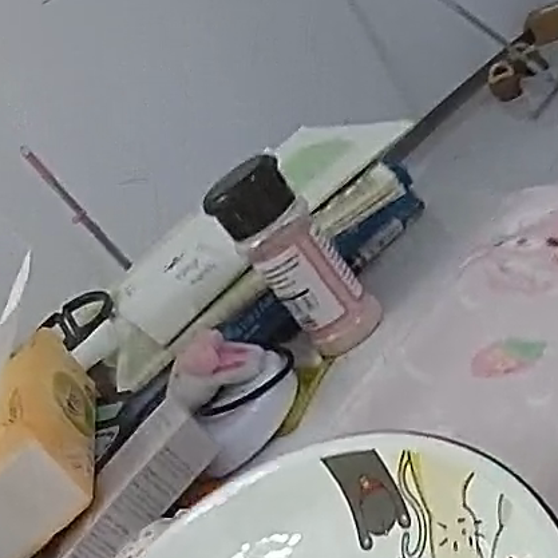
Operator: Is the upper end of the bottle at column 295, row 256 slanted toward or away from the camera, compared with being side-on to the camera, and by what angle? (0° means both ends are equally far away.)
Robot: 16 degrees toward the camera
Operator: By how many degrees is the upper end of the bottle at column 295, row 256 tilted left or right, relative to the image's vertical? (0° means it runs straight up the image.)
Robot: 37 degrees left
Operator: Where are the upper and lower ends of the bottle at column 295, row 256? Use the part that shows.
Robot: column 231, row 171 and column 359, row 342
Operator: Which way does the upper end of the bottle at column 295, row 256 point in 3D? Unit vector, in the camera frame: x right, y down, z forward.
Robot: x=-0.59, y=-0.76, z=-0.28
